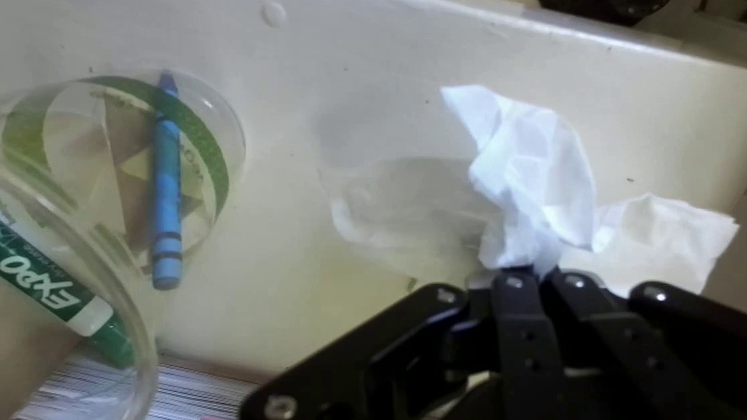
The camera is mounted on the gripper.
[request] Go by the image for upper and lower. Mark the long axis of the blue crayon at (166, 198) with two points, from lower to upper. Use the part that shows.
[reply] (167, 289) and (166, 106)
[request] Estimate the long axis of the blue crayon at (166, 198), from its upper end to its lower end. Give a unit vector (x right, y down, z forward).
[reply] x=0.19, y=0.87, z=-0.45
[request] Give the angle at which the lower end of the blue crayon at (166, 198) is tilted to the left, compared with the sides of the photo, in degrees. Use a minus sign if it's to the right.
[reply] 0
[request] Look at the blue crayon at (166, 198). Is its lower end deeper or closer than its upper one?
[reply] closer
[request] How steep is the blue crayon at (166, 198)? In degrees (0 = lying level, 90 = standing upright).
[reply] 52°
